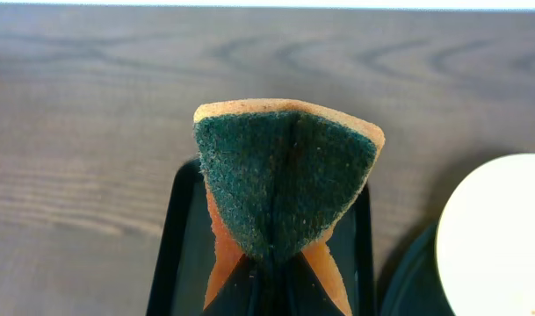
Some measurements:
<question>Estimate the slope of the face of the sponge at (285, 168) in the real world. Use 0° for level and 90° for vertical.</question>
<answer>36°</answer>
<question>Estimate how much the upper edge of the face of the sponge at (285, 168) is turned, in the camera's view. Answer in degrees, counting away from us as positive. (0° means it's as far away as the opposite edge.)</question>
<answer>-14</answer>
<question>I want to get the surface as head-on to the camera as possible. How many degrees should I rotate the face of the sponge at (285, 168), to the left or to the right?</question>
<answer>turn it 4° to the left</answer>
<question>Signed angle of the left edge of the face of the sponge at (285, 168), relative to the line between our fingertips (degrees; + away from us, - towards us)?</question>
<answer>-2</answer>
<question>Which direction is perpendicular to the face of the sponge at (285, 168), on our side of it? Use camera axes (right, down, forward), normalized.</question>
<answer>x=0.01, y=0.20, z=-0.98</answer>
